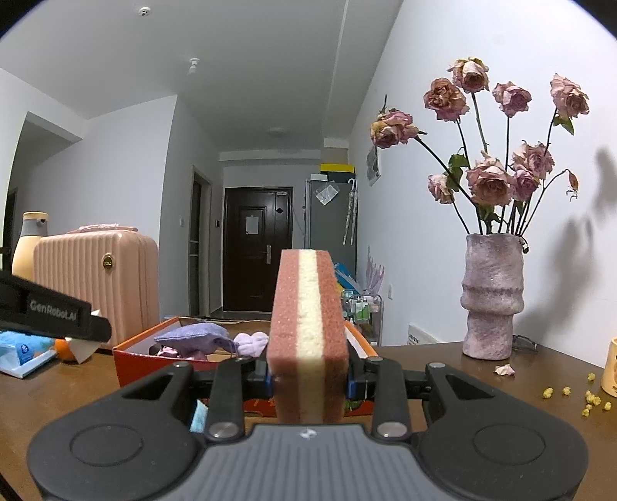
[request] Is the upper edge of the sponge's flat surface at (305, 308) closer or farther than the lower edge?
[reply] farther
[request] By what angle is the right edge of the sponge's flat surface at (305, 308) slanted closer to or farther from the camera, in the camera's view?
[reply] 1° closer
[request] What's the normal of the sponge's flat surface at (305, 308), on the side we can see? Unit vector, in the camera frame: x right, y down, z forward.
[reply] (-0.01, -0.91, -0.42)
